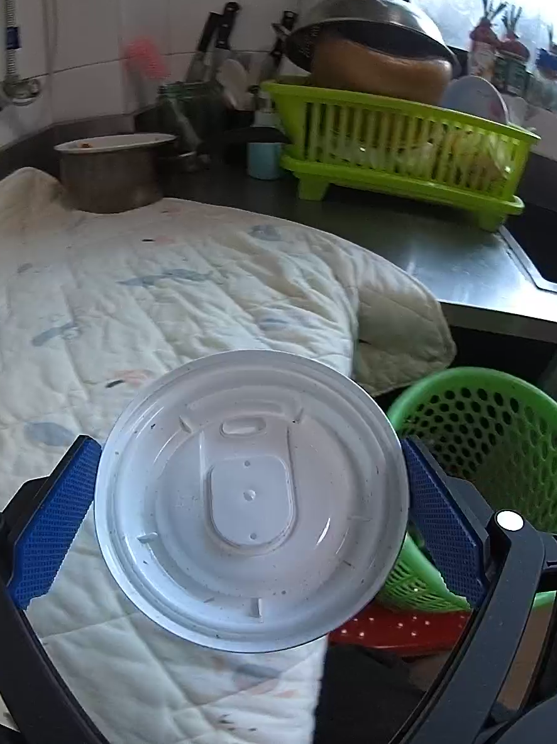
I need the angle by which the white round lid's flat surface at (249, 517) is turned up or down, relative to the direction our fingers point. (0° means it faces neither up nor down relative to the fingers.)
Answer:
up by 45°
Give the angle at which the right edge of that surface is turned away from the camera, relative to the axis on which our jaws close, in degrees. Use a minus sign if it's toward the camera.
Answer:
-4
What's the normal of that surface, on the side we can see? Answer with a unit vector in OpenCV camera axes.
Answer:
[0.01, -0.40, -0.91]
